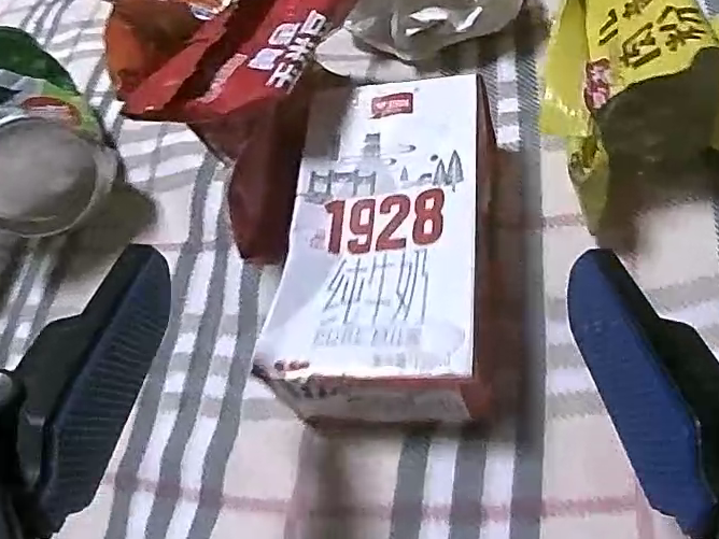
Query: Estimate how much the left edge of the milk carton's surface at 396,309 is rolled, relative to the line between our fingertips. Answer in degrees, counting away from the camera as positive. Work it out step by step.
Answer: Normal (right, down, forward): x=-0.30, y=-0.51, z=-0.81
Line between the fingertips: x=1.00, y=0.00, z=0.00
Result: 18
